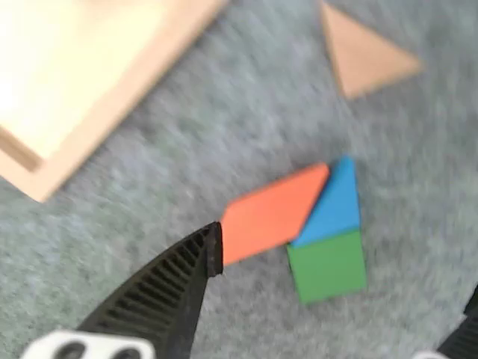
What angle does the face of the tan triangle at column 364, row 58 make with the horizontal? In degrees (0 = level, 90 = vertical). 1 degree.
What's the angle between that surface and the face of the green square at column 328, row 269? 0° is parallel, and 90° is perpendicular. 2 degrees.
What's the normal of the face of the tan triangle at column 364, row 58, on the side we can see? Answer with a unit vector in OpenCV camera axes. (0.06, 0.34, -0.94)
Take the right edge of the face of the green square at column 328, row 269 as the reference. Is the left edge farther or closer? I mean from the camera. Closer.
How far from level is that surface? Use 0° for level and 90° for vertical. 1 degree.
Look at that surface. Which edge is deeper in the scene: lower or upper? Lower.
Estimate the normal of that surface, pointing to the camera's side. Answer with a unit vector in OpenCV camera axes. (0.08, 0.37, -0.92)
